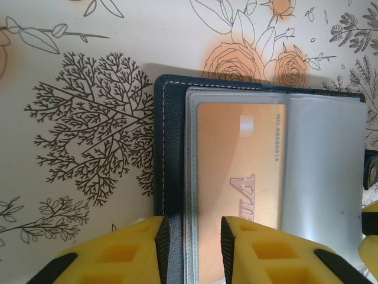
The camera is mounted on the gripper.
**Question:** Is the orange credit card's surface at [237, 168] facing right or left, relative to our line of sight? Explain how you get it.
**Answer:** Normal (right, down, forward): (0.45, 0.10, -0.89)
Result: right

